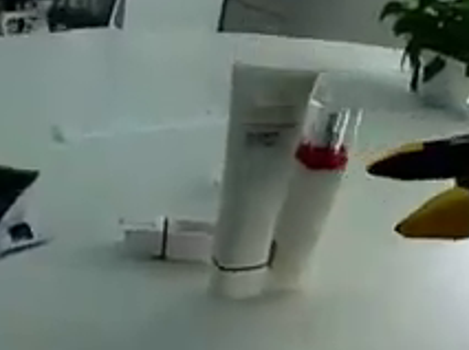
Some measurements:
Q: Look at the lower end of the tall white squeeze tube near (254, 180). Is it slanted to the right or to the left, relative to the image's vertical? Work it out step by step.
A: Ends: lower (233, 297); upper (277, 64)
Result: Left.
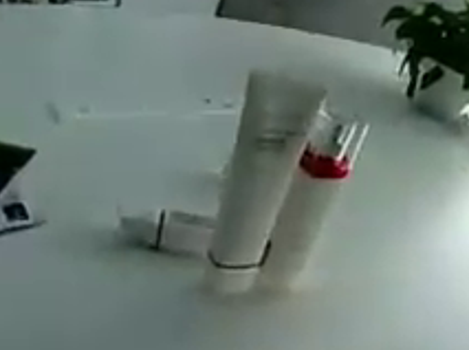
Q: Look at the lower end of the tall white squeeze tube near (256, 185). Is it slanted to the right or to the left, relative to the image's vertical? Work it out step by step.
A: Ends: lower (225, 294); upper (289, 76)
Result: Left.
